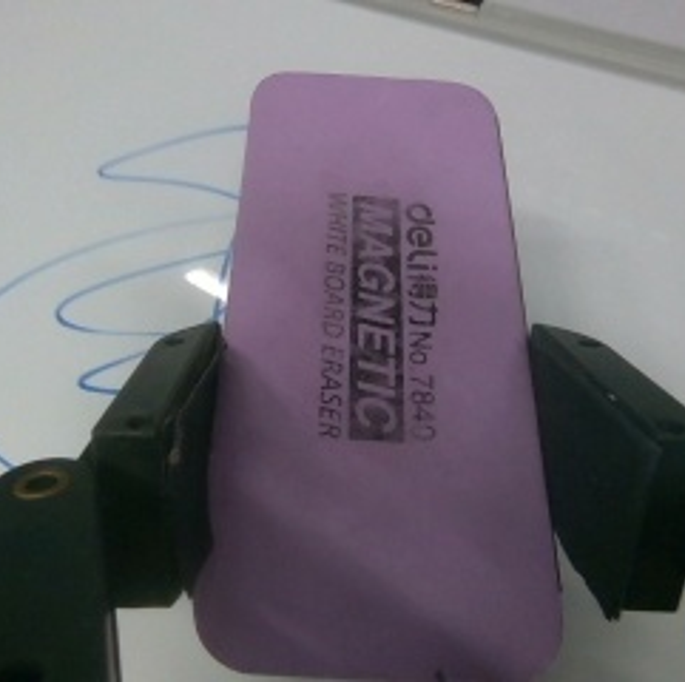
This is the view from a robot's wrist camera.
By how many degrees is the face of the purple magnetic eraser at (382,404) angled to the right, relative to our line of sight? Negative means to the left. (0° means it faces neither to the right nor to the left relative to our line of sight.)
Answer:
7
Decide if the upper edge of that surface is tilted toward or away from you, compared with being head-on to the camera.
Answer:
away
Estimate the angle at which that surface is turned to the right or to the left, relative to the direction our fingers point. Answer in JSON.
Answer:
{"direction": "none", "degrees": 0}
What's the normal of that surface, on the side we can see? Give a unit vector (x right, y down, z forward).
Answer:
[0.05, -0.40, -0.91]
